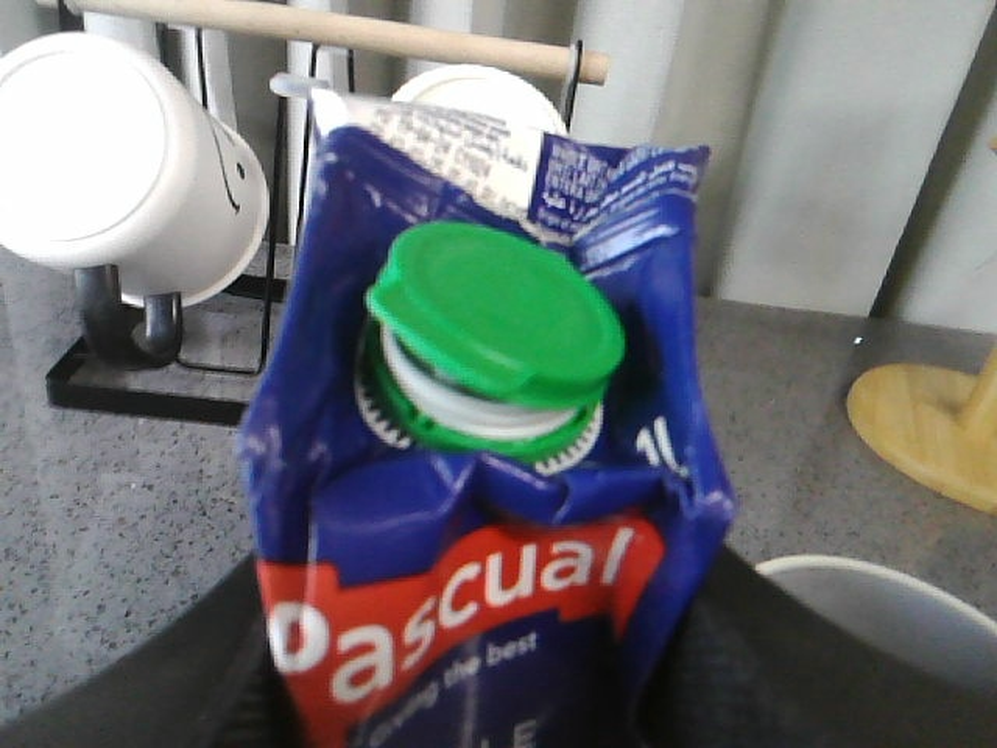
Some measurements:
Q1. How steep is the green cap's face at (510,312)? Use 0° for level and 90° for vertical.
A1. 16 degrees.

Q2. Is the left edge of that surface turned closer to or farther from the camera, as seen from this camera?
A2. Closer to the camera.

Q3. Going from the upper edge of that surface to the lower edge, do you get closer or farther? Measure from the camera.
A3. Closer.

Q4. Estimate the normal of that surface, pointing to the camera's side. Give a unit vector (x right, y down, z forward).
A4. x=0.36, y=-0.68, z=-0.64

